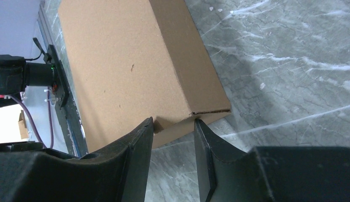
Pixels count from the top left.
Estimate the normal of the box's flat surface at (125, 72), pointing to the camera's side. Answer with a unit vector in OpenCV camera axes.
(-0.66, 0.01, -0.75)
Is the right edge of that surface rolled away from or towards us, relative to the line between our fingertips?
towards us
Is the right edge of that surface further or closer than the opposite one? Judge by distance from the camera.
closer
